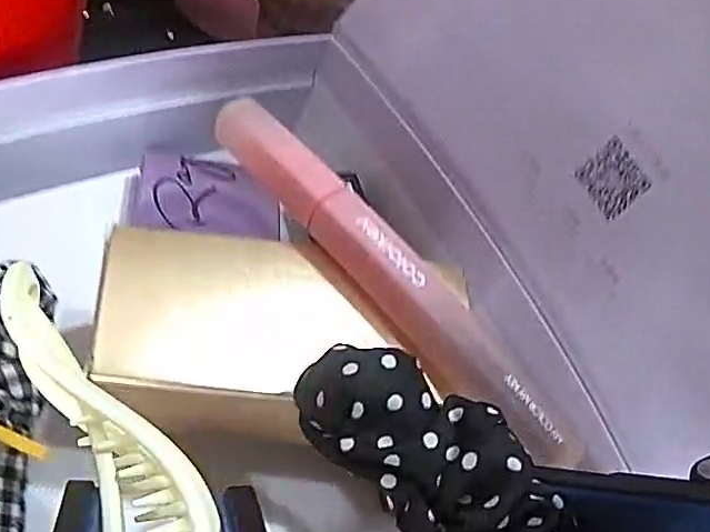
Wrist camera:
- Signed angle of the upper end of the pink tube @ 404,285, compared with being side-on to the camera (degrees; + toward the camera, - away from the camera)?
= -8
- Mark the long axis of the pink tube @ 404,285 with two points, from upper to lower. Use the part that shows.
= 222,111 and 571,471
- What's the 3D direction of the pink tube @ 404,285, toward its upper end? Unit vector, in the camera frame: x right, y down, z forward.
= x=-0.70, y=-0.69, z=0.19
